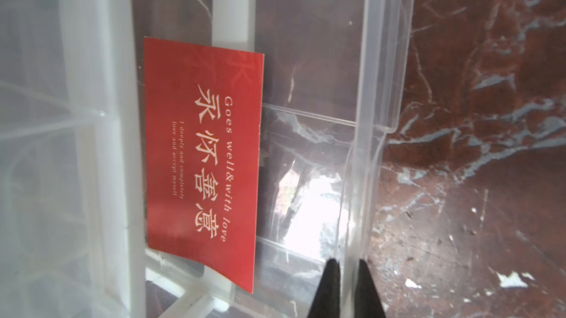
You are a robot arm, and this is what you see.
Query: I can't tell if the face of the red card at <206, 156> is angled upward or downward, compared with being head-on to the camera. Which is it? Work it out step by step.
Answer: Normal (right, down, forward): [-0.39, 0.31, -0.87]
Result: Down
